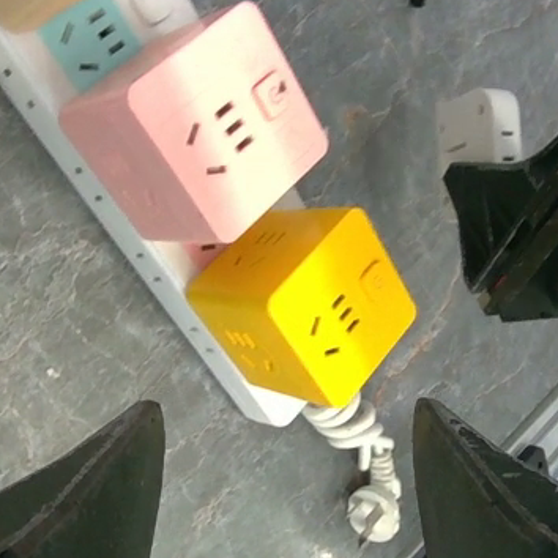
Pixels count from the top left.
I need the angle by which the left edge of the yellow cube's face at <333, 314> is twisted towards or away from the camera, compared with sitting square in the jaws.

Towards by 37°.

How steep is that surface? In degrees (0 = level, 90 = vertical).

4°.

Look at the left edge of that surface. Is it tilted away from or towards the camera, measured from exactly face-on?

Towards.

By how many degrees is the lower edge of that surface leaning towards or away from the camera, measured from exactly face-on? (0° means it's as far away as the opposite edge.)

Away by 6°.

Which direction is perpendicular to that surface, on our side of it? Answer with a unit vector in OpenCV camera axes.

(0.58, 0.04, -0.81)

